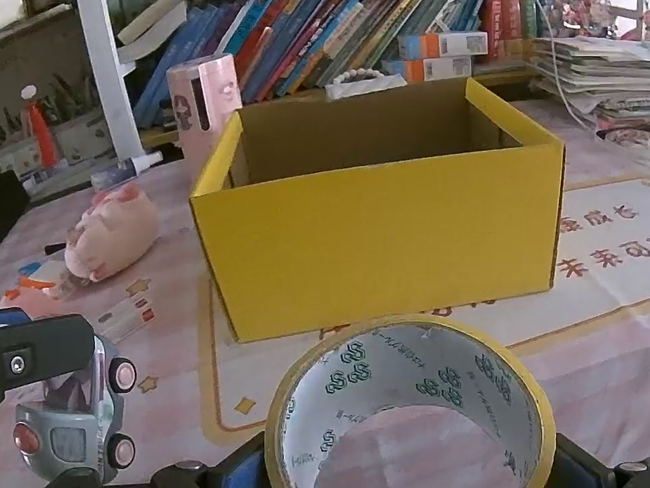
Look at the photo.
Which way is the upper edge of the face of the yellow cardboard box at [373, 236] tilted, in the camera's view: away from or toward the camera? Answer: toward the camera
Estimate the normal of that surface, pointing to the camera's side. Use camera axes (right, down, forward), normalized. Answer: (0.05, 0.51, -0.86)
